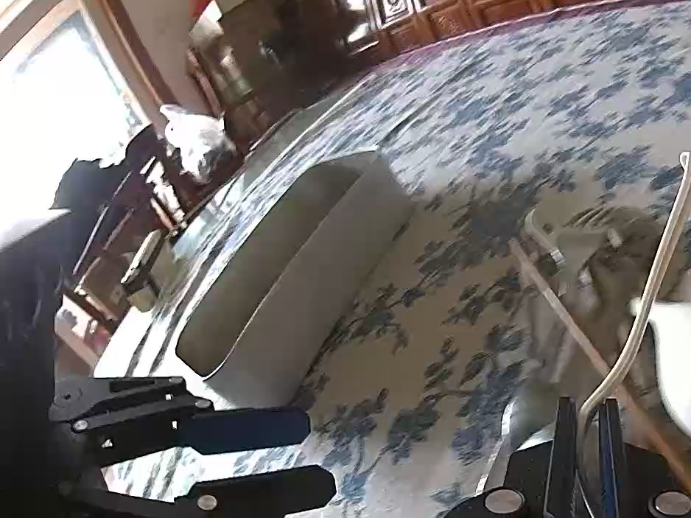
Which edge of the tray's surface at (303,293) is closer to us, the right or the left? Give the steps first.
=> Normal (right, down, forward): x=0.58, y=0.02, z=-0.81
Result: The left edge.
